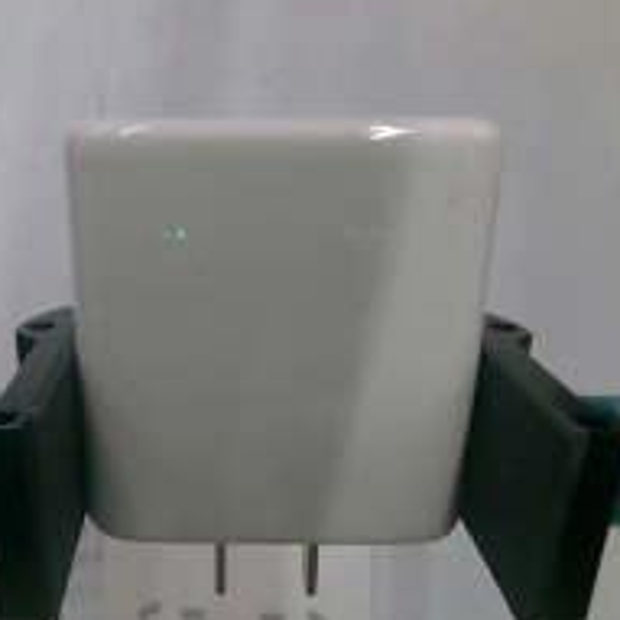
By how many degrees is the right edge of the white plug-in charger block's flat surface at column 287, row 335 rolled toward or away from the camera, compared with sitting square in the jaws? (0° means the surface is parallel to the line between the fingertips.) toward by 3°
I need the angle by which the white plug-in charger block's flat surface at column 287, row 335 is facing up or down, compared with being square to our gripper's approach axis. down by 1°
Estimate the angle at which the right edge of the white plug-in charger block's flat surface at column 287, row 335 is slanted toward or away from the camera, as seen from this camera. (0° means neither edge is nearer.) away by 4°
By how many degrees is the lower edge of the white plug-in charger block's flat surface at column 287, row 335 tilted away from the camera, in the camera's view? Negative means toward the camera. 17
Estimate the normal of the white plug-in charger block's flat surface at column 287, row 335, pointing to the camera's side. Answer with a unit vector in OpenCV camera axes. x=0.10, y=0.25, z=-0.96
